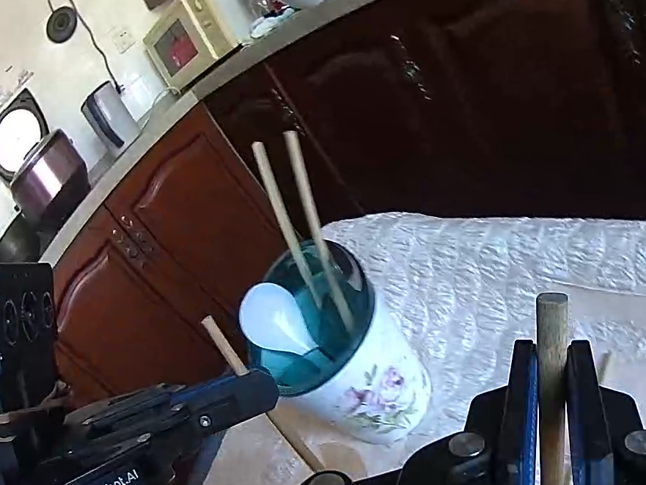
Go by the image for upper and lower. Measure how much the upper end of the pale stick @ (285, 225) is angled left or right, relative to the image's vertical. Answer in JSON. {"direction": "left", "degrees": 21}
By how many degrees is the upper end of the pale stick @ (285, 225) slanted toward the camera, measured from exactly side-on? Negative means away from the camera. 9
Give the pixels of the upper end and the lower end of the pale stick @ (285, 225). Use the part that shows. (256, 141) and (320, 308)
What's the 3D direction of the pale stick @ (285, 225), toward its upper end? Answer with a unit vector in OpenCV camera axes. [-0.38, -0.90, -0.21]
